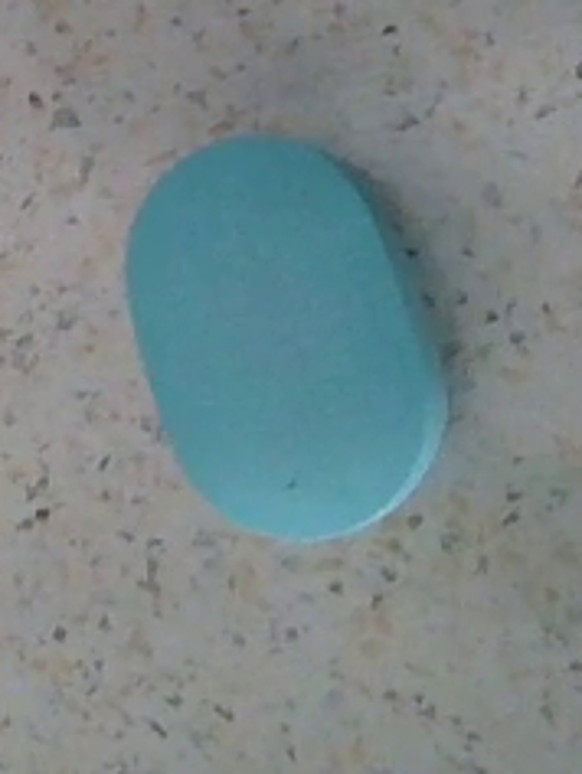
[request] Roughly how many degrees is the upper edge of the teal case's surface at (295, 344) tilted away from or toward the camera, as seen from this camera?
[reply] 1 degree toward
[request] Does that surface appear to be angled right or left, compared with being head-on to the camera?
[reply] left
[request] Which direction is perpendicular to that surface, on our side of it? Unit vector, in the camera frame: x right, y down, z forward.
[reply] x=-0.27, y=0.05, z=-0.96
